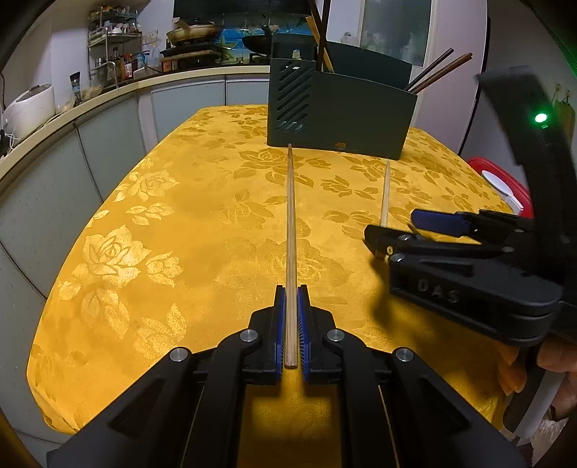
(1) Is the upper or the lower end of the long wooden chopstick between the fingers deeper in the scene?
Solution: Upper
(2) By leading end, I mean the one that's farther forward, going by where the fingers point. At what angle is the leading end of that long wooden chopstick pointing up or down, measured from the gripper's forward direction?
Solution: 28° up
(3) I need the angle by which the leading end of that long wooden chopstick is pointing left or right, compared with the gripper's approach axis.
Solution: 1° right
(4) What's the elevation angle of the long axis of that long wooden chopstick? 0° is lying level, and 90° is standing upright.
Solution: 2°
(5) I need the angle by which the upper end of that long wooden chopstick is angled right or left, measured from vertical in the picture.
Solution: 0°
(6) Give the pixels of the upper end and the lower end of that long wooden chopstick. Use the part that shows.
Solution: [290, 144] and [292, 369]
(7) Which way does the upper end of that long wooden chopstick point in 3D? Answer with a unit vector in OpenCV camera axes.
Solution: x=0.00, y=-0.68, z=0.74
